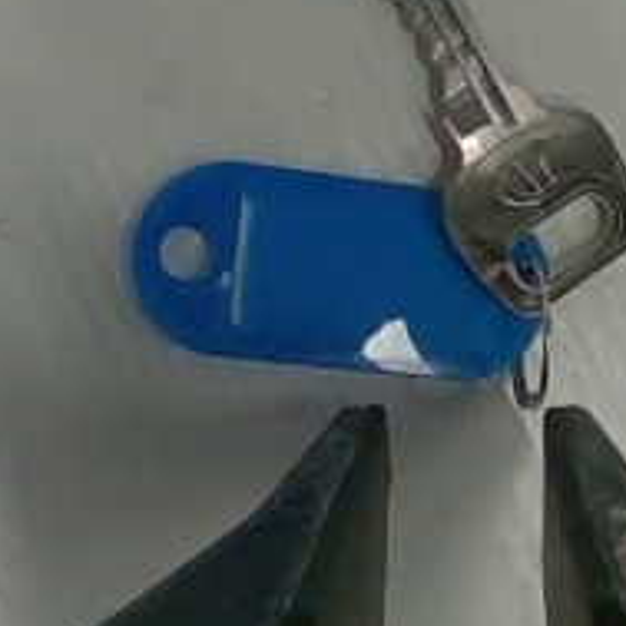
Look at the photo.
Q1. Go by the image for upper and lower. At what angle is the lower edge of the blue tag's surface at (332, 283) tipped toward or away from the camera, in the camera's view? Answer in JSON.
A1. {"direction": "toward", "degrees": 1}

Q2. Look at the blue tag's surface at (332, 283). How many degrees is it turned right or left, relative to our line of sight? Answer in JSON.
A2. {"direction": "right", "degrees": 11}

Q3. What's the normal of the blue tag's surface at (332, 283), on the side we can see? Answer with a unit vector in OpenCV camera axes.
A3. (0.18, 0.00, -0.98)

